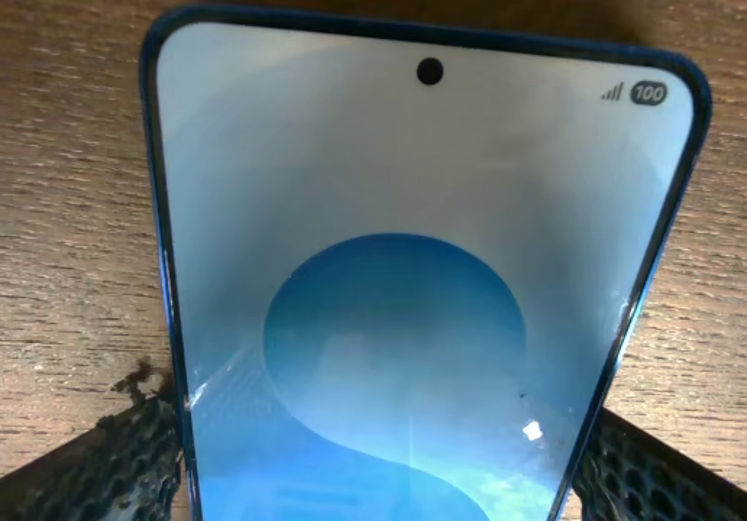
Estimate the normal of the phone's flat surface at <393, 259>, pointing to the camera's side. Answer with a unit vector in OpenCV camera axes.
(-0.04, 0.43, -0.90)
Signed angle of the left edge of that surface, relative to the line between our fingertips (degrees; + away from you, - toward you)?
1
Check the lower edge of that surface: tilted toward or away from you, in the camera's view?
away
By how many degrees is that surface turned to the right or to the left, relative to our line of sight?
0 degrees
